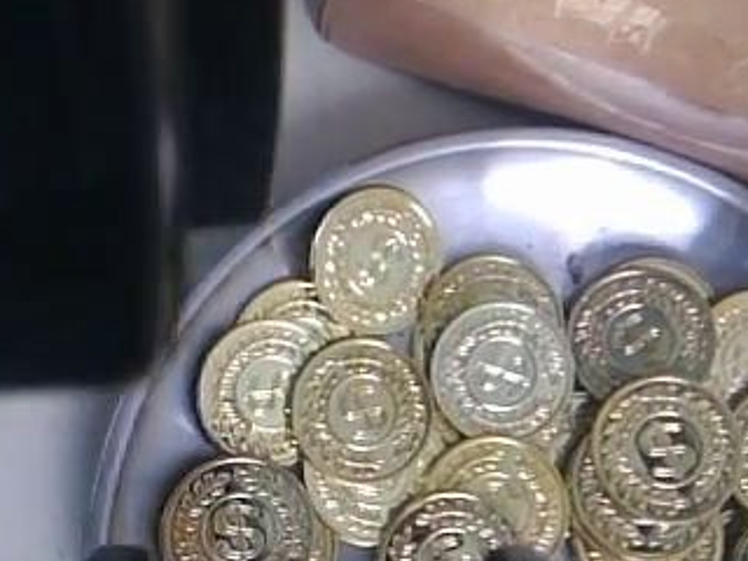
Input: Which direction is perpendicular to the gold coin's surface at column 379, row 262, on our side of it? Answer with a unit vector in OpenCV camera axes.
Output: (0.33, -0.02, -0.95)
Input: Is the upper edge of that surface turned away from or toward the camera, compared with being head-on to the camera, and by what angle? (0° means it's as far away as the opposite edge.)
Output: 2° away from the camera
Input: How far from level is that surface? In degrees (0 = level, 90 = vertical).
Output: 15°
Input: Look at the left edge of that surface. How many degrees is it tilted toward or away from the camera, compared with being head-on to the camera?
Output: 19° toward the camera
